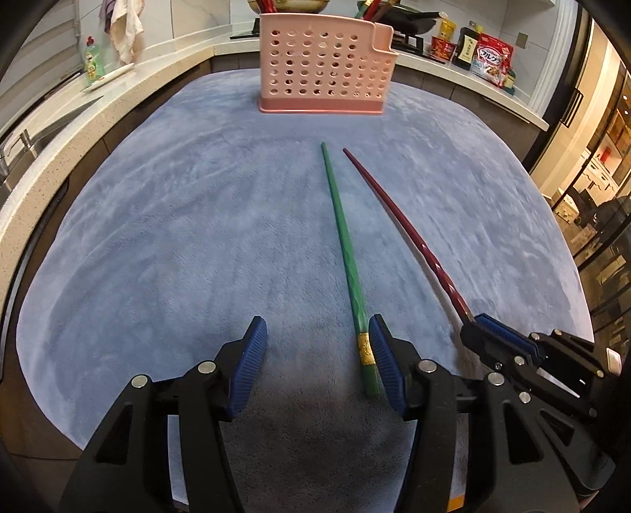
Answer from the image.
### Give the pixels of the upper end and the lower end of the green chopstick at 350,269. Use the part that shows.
323,142 and 372,397

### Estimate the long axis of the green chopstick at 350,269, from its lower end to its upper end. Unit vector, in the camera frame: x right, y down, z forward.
[-0.10, -0.85, 0.52]

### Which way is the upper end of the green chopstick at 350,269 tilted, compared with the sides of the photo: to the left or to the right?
left

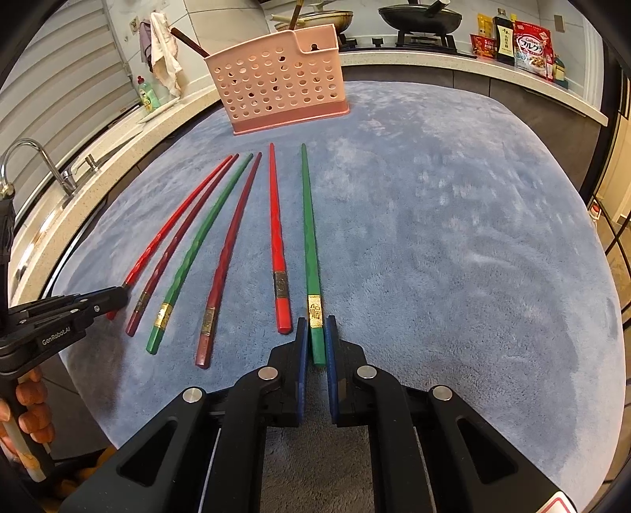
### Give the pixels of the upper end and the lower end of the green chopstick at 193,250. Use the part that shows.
252,153 and 150,353

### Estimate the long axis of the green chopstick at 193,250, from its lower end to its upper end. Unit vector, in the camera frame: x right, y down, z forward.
[0.16, -0.79, 0.59]

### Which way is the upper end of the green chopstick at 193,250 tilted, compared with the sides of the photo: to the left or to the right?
right

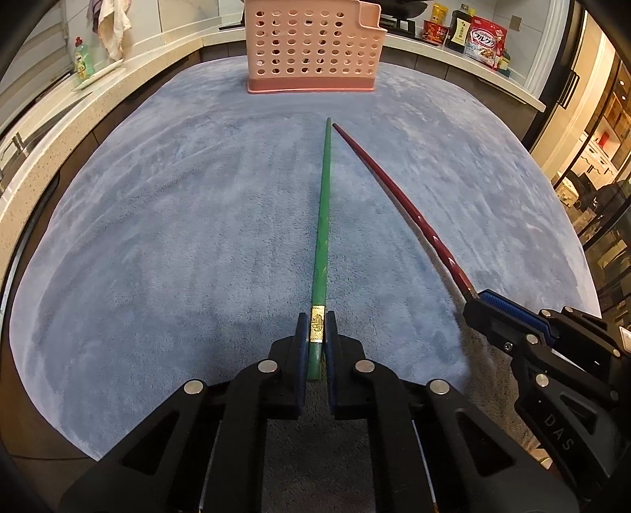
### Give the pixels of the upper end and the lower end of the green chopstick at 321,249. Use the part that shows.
329,118 and 313,380

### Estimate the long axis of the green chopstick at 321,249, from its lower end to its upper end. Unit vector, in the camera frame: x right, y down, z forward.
[0.06, -0.86, 0.51]

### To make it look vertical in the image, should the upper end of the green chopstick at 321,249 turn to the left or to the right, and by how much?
turn it 3° left

